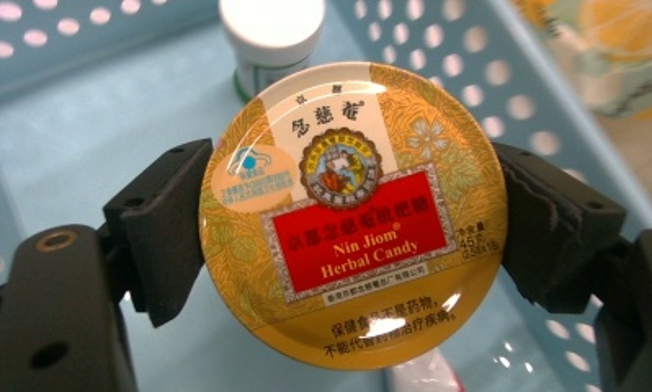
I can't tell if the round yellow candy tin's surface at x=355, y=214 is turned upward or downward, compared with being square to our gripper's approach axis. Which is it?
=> up
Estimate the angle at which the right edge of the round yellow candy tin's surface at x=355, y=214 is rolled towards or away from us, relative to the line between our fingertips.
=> 3° away
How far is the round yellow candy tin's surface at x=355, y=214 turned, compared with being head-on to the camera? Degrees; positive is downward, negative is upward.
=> 4
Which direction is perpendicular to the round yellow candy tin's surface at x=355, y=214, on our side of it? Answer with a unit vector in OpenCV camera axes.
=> x=0.06, y=0.02, z=-1.00
